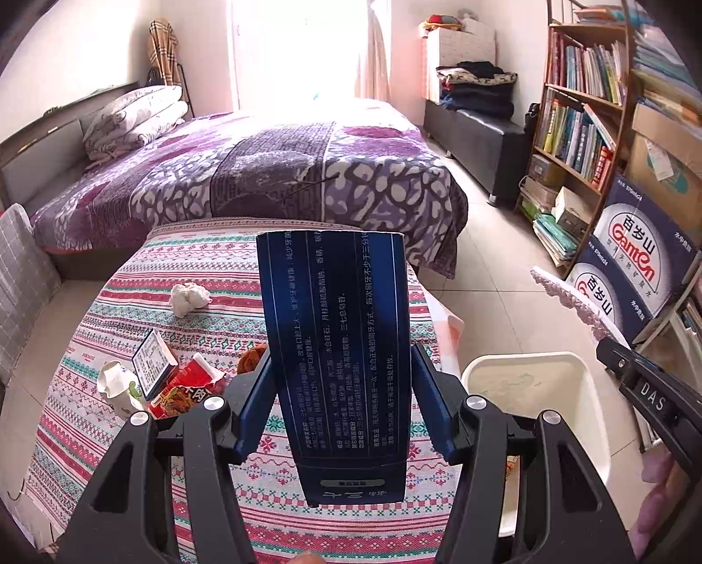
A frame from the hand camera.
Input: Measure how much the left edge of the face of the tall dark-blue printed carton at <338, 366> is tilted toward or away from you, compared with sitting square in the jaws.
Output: 1° away
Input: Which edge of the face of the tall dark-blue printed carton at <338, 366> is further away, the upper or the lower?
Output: lower
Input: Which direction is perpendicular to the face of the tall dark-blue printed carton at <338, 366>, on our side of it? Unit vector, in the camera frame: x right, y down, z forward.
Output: [0.01, 0.08, -1.00]
